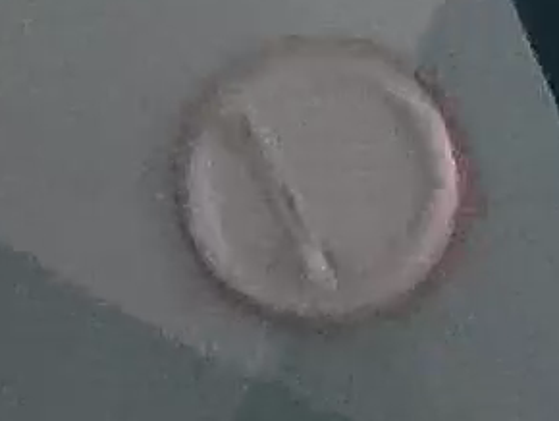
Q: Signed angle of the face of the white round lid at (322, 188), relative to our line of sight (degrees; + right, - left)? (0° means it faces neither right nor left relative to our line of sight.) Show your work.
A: Normal (right, down, forward): x=-0.26, y=0.05, z=-0.97
Result: -13
